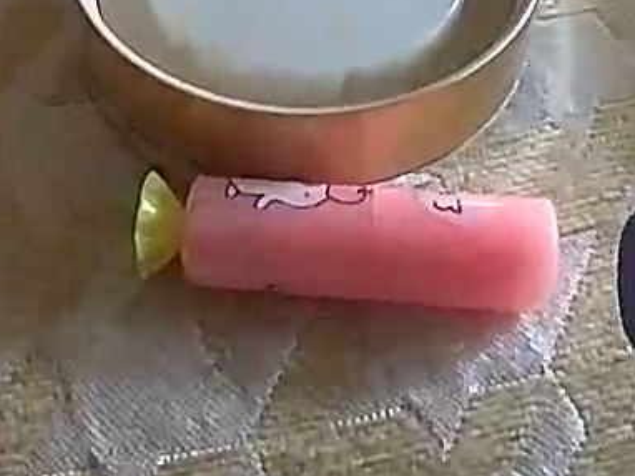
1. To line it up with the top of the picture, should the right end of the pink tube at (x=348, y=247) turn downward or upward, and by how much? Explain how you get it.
Ends: right (x=560, y=268); left (x=136, y=219)
Result: turn it up by 7 degrees
